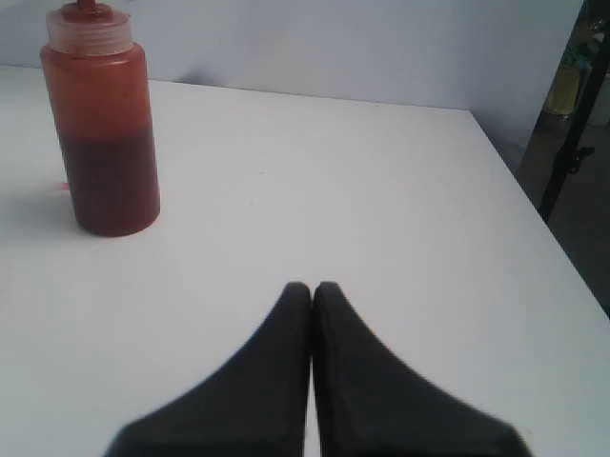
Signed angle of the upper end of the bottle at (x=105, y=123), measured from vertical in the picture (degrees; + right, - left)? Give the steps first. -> Ends: upper (x=89, y=0); lower (x=120, y=235)
Result: -7
